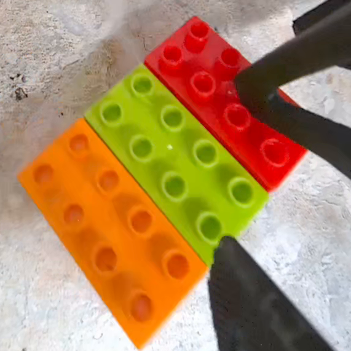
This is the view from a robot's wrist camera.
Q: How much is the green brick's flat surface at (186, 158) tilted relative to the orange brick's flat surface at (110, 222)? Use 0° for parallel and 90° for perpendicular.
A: 2°
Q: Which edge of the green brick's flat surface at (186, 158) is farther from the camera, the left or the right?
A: the right edge
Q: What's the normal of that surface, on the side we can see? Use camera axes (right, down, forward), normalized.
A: [0.23, -0.08, -0.97]
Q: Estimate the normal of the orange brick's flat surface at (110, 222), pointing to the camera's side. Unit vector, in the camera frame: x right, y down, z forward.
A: [0.19, -0.07, -0.98]
